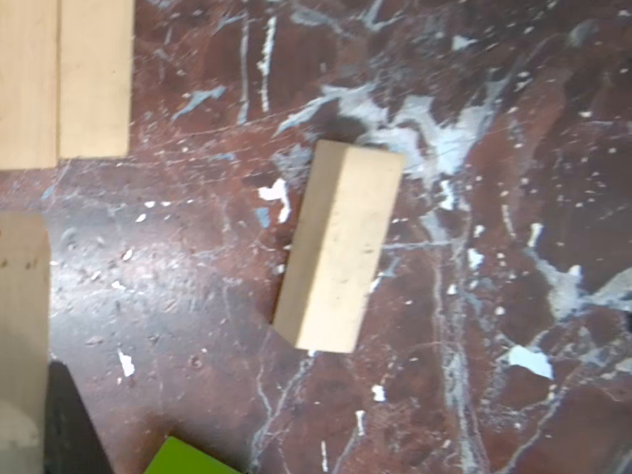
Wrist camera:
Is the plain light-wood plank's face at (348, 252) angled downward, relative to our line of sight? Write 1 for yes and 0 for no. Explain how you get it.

Normal (right, down, forward): x=0.62, y=0.33, z=-0.71
Result: 1

